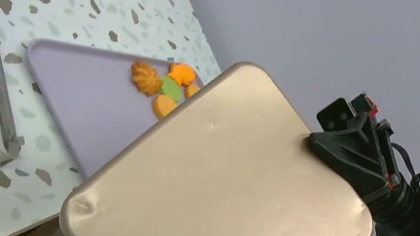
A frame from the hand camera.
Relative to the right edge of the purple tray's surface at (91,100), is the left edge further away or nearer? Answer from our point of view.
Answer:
nearer
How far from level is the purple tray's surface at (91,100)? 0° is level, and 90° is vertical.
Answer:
1 deg
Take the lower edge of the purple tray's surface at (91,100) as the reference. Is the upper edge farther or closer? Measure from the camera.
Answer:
farther
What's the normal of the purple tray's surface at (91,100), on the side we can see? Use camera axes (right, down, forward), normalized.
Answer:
x=0.71, y=-0.45, z=-0.54
